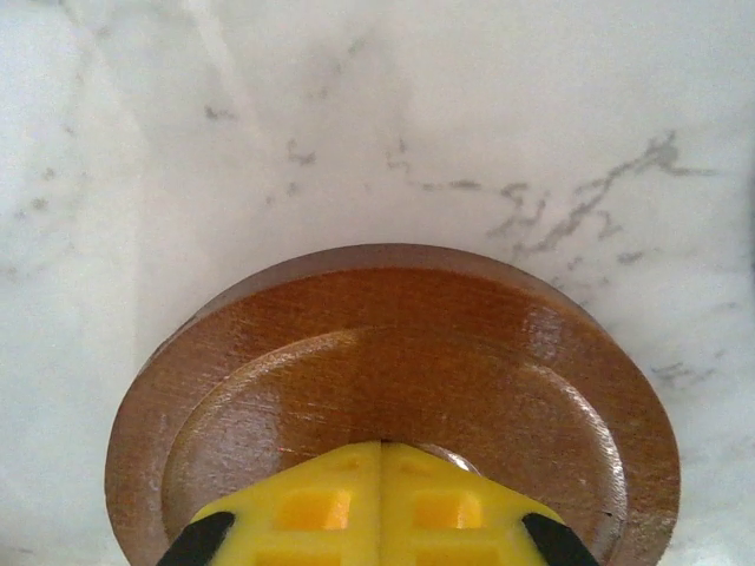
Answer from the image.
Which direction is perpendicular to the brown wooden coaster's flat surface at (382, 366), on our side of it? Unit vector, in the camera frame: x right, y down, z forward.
x=0.00, y=0.35, z=-0.94
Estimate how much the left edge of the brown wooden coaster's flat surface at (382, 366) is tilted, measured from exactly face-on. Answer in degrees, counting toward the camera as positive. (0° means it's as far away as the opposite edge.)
0
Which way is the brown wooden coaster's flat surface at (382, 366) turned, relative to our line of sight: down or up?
down
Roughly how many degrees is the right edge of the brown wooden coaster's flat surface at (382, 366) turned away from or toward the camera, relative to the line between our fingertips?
0 degrees
